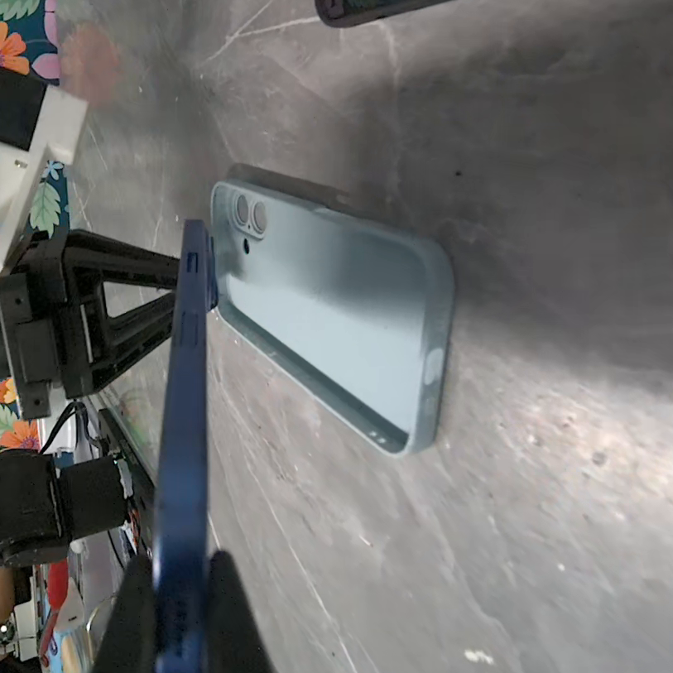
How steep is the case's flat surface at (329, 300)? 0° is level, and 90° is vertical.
3°
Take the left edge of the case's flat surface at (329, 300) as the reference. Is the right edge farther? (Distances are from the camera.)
nope
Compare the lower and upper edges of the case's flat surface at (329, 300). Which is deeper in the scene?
the lower edge
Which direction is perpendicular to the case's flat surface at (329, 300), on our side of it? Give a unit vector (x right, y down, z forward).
x=-0.78, y=0.22, z=-0.58
